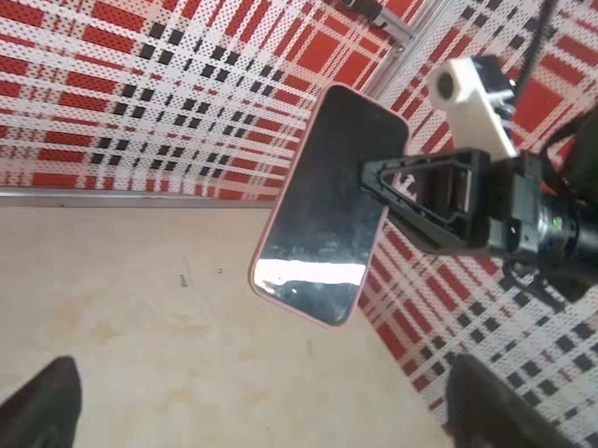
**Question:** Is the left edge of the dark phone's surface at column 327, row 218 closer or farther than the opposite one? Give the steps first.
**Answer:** Normal (right, down, forward): x=0.29, y=-0.06, z=-0.96
Result: closer

